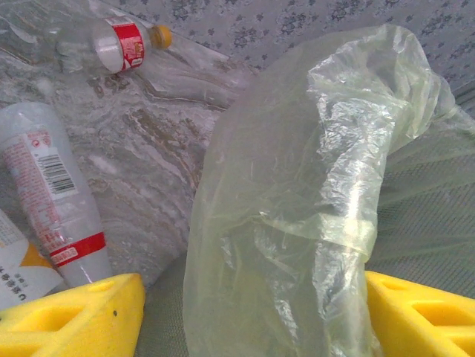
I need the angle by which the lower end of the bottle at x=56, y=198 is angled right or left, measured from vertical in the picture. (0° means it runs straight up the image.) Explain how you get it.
Ends: lower x=91, y=285; upper x=17, y=103
Result: 22 degrees right.
